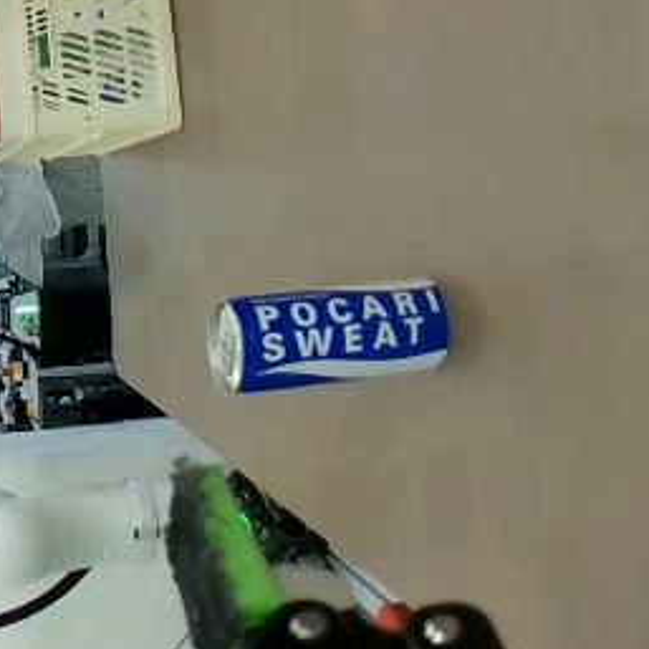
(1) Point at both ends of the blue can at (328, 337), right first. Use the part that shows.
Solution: (448, 323) and (208, 350)
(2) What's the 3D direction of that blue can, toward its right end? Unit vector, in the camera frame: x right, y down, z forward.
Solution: x=0.93, y=-0.10, z=0.35
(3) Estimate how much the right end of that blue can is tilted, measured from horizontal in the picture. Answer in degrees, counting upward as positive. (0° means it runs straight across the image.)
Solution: 7
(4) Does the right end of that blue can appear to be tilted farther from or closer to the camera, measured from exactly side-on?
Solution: farther
